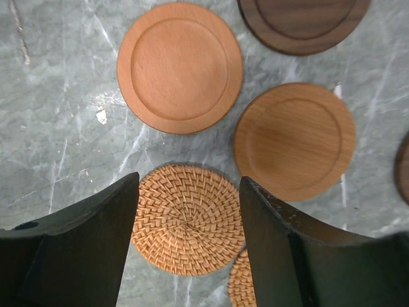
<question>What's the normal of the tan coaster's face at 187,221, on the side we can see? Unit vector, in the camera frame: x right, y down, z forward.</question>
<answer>(-0.02, 0.24, -0.97)</answer>
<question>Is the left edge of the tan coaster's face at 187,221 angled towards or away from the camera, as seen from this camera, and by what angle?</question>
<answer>Away by 5 degrees.</answer>
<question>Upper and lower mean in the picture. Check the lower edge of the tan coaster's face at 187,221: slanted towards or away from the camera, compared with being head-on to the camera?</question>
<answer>Away.</answer>
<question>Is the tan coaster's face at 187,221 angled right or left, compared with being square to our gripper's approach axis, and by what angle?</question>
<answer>Left by 2 degrees.</answer>
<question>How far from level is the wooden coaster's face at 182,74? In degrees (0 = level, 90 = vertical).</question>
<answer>1 degree.</answer>
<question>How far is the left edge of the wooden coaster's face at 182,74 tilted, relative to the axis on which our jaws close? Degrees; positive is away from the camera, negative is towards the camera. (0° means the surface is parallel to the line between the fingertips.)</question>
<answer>2</answer>
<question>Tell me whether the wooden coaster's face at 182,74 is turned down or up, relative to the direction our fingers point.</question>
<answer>Up.</answer>
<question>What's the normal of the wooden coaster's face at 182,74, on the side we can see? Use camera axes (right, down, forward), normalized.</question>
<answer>(-0.02, 0.24, -0.97)</answer>
